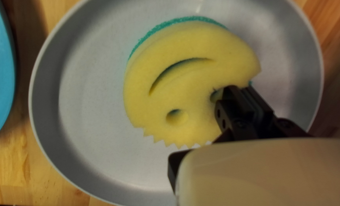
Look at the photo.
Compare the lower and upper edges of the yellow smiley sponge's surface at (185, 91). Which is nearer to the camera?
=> the upper edge
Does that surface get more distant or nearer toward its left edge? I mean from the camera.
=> nearer
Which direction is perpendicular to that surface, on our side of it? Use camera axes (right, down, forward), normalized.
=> (0.10, 0.53, -0.84)
